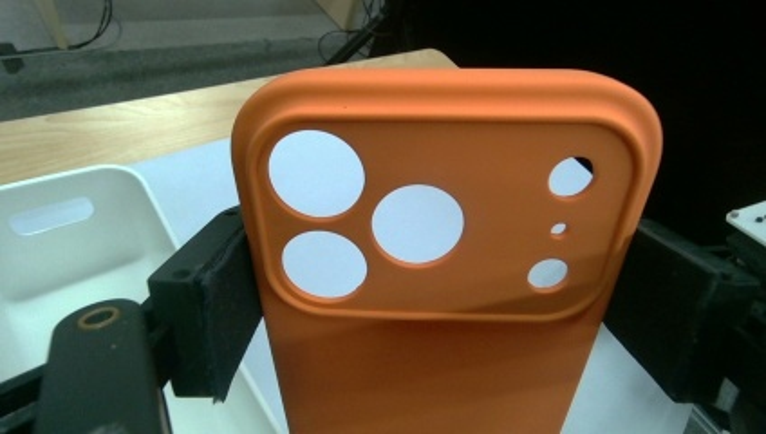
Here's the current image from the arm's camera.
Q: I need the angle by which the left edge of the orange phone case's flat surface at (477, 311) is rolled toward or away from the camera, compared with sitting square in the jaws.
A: away by 2°
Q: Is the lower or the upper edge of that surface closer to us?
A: upper
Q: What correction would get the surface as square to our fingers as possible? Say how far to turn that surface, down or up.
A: turn it up by 8°
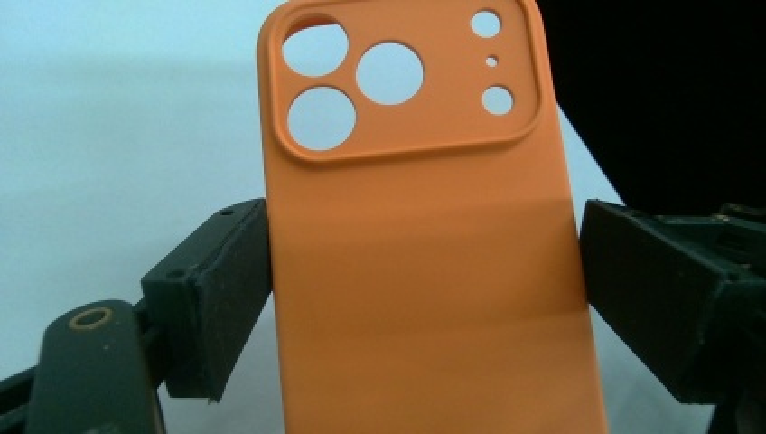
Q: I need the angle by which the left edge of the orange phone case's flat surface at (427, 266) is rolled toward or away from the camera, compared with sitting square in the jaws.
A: away by 1°
